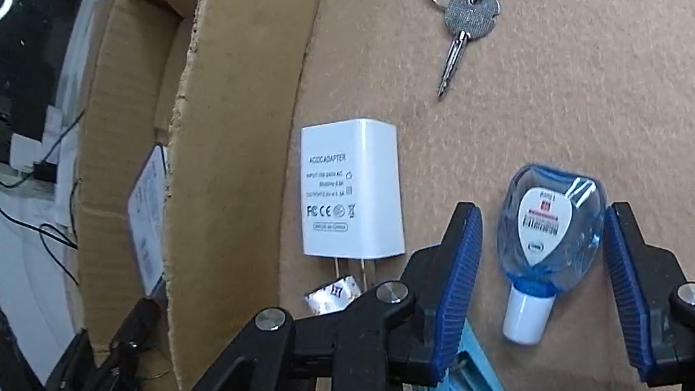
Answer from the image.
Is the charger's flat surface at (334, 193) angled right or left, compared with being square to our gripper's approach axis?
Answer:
Left.
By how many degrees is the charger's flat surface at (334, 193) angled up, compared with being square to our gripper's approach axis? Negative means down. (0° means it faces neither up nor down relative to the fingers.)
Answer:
27
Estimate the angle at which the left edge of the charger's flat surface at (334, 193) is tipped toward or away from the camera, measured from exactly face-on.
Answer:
40 degrees away from the camera.
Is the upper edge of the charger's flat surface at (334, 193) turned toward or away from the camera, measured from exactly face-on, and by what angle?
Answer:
2 degrees away from the camera.
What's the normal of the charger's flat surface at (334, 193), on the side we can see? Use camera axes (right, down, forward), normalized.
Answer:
x=-0.62, y=-0.02, z=-0.78
